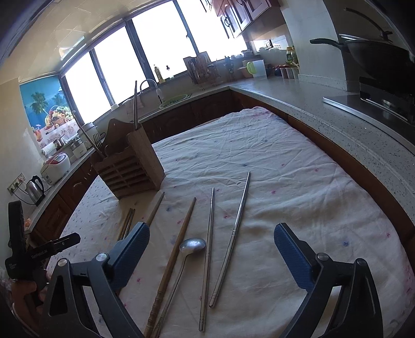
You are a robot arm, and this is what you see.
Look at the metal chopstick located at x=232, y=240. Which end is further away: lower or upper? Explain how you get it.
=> Ends: lower x=210, y=307; upper x=249, y=171
Axis, upper to lower (right, down, forward): x=-0.33, y=0.61, z=-0.72
Result: The upper end
